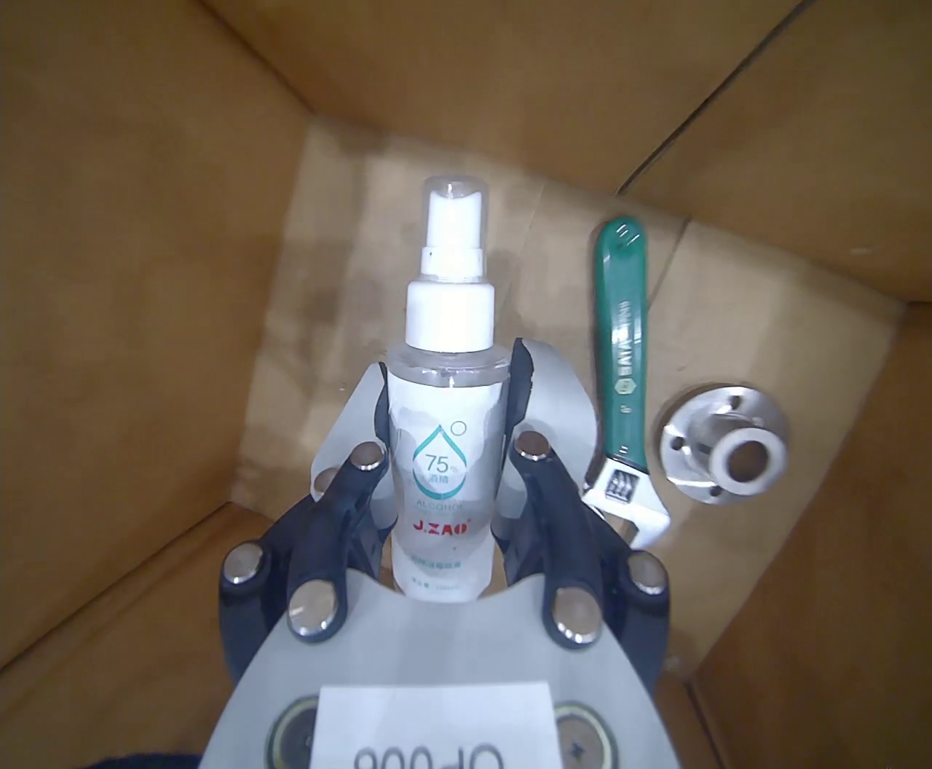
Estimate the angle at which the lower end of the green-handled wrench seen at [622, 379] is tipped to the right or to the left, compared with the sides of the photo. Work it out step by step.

Ends: lower [624, 545]; upper [615, 218]
Result: to the right by 2 degrees

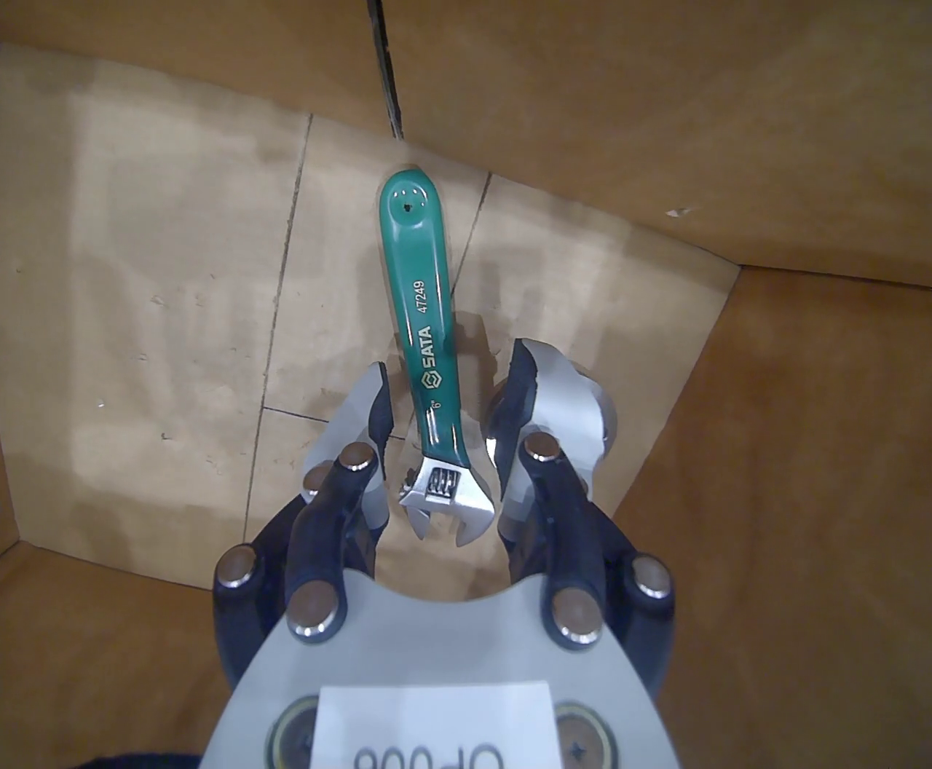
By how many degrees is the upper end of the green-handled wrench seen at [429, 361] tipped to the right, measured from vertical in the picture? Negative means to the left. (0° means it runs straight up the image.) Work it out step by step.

Ends: upper [406, 169]; lower [451, 547]
Result: -7

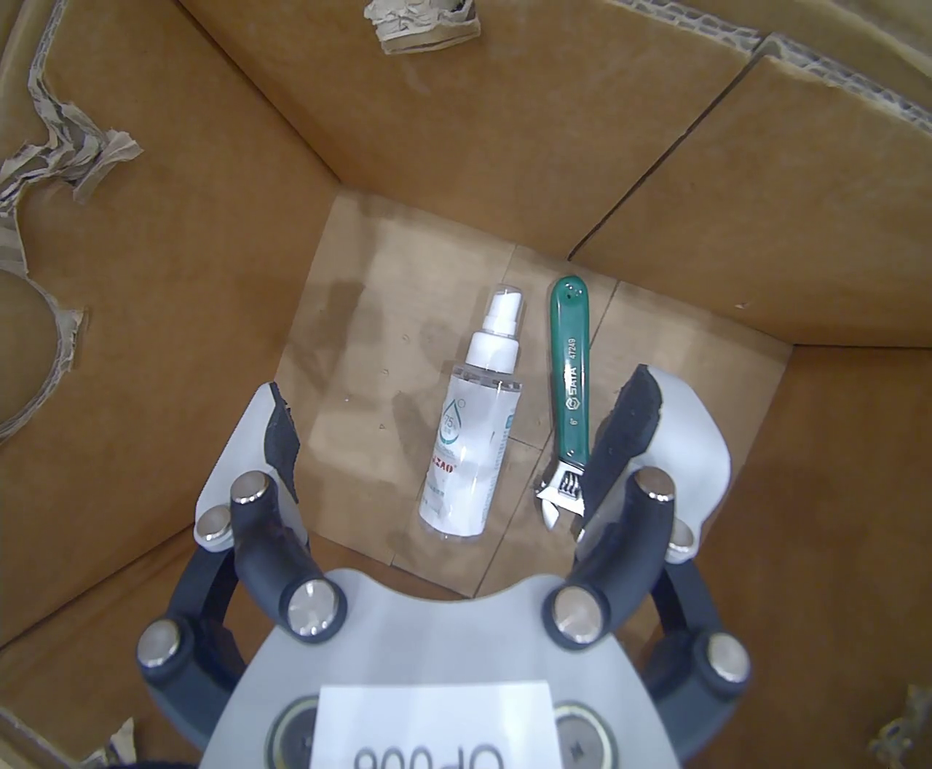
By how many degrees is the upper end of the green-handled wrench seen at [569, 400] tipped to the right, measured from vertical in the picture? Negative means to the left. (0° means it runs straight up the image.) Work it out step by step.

Ends: upper [569, 275]; lower [567, 530]
Result: 1

